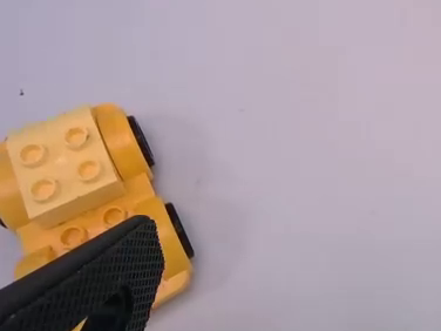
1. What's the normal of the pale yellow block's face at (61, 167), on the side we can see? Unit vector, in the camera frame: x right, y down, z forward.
x=-0.01, y=-0.29, z=-0.96
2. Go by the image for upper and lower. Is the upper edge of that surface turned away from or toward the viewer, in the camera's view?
Away
